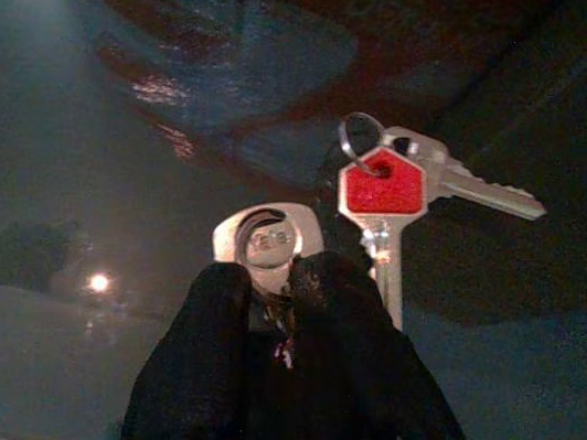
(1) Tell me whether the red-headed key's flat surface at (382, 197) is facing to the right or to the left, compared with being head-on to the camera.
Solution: to the right
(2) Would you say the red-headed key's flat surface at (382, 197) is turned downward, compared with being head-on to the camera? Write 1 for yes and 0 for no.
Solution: 0
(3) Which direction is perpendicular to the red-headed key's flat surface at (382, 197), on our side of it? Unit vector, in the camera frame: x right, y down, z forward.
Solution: x=0.09, y=-0.34, z=-0.94
